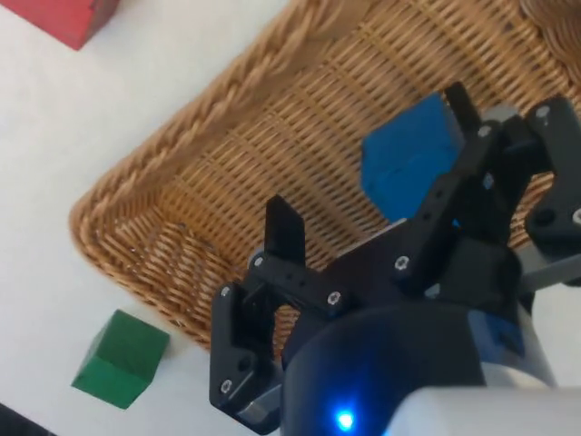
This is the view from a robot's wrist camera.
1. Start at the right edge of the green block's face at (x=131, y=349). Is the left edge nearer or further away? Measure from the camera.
Nearer
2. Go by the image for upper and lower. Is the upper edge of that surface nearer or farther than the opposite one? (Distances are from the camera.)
Farther
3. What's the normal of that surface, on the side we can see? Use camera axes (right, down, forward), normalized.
(0.58, -0.61, -0.54)
